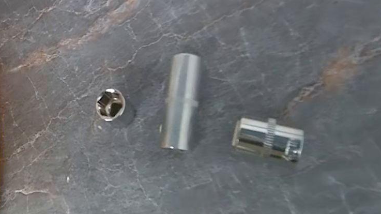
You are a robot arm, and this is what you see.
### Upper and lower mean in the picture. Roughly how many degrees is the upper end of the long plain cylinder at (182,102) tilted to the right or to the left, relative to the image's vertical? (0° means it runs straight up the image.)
Right by 8°

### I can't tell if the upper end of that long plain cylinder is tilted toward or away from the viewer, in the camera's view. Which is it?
Away

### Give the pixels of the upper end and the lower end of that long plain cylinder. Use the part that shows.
(188,53) and (175,150)

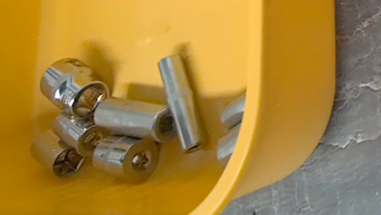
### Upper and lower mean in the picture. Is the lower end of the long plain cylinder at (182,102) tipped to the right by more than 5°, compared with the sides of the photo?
Yes

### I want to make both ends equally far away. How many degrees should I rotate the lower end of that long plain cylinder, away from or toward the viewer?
Turn it away from the viewer by 20°

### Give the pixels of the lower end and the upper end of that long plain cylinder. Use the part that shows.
(194,150) and (170,54)

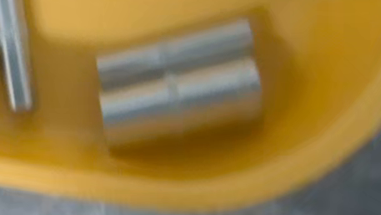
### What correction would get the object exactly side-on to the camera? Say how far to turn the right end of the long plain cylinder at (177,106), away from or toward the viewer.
Turn it toward the viewer by 3°

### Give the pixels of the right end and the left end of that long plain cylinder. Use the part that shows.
(261,86) and (102,124)

